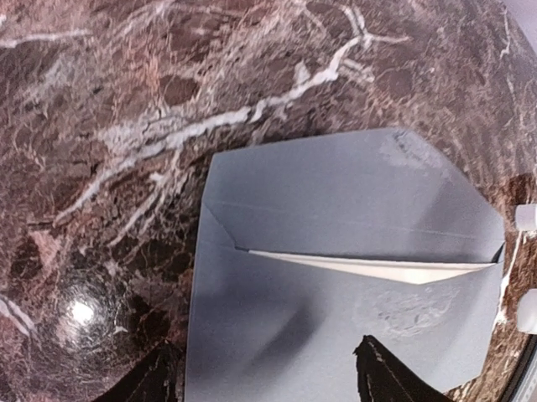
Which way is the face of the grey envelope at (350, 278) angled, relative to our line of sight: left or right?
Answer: Right.
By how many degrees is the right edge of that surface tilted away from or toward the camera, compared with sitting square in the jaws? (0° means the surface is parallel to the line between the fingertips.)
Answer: 17 degrees away.
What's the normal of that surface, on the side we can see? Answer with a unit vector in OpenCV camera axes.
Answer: (0.30, -0.11, -0.95)
